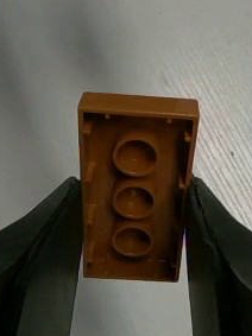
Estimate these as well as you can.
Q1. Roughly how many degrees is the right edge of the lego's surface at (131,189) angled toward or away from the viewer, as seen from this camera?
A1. 5 degrees toward the viewer.

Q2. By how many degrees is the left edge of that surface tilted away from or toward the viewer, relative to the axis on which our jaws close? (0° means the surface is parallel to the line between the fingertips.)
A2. 1 degree away from the viewer.

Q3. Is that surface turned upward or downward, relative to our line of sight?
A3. Downward.

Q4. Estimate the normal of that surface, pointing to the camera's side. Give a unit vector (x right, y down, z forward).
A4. x=-0.08, y=0.50, z=-0.86

